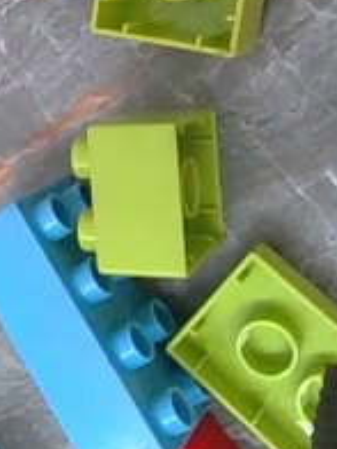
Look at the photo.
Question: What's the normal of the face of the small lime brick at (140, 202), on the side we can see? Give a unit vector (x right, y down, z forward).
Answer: (-0.29, 0.23, -0.93)

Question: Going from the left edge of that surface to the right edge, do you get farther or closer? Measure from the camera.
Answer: closer

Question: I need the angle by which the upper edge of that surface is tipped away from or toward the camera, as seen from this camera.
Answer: 12 degrees toward

